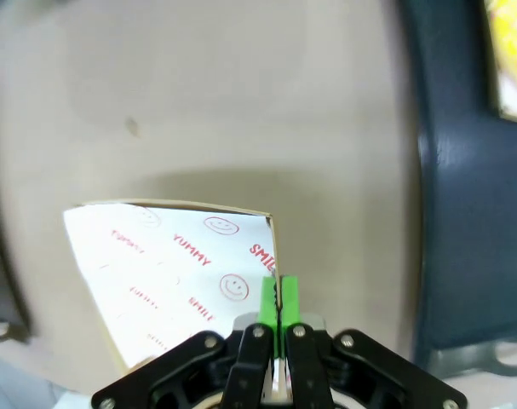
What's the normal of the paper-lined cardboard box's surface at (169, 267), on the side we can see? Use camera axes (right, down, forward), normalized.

[-0.13, 0.35, -0.93]

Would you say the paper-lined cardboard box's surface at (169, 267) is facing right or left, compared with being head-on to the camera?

Left

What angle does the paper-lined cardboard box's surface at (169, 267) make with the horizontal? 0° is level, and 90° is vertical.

9°

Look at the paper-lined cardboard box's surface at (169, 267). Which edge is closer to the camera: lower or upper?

The upper edge

